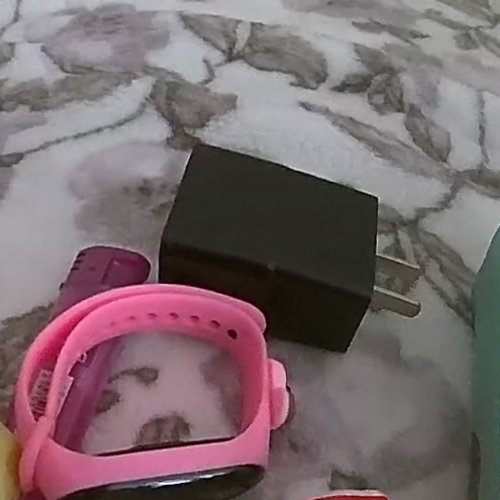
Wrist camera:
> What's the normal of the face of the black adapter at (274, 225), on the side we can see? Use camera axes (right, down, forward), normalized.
[0.18, -0.63, -0.76]
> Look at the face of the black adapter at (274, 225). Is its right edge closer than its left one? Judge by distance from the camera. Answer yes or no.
No.
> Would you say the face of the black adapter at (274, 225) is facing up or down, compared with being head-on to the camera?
Up.
